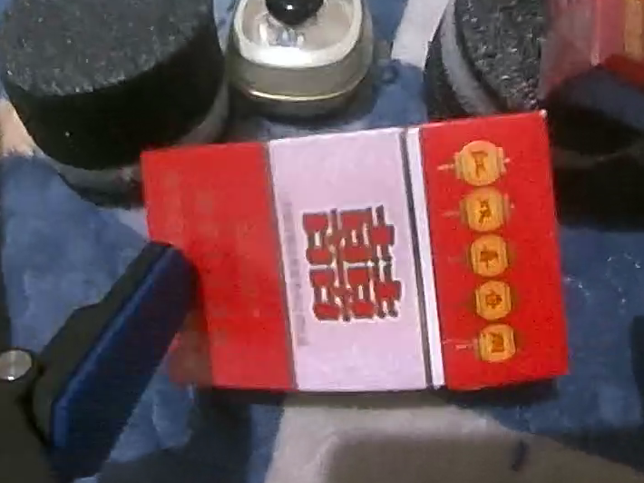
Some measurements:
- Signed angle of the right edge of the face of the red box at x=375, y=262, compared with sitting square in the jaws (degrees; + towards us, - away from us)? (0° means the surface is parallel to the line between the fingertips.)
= 5
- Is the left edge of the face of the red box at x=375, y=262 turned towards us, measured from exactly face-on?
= no
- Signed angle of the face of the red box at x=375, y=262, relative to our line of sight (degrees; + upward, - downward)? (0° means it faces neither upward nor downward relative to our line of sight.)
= -7
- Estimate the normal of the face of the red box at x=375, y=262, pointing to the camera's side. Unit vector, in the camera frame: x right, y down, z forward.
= x=-0.24, y=0.08, z=-0.97
